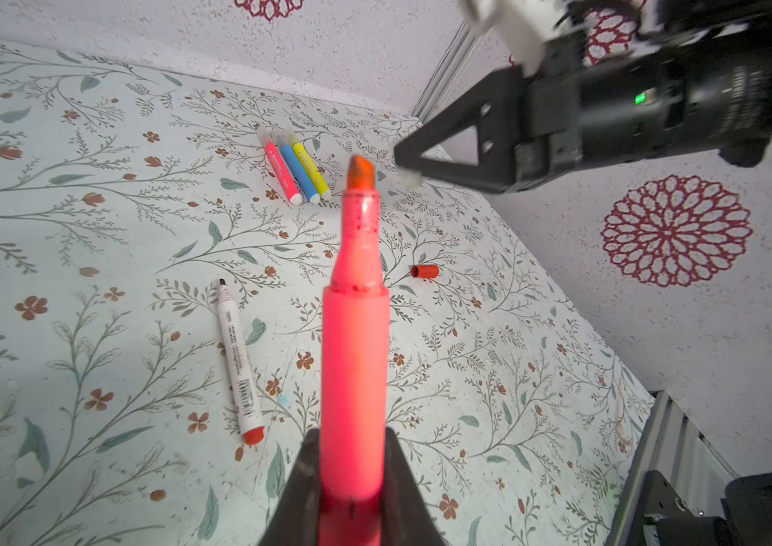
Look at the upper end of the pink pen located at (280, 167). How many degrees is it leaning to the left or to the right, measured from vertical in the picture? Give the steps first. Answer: Ends: upper (259, 125); lower (298, 205)
Result: Left by 26 degrees
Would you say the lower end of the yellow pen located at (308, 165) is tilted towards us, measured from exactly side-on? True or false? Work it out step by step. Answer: Ends: lower (329, 199); upper (286, 129)
Axis, upper to lower (right, down, forward): x=0.53, y=0.79, z=-0.31
Result: True
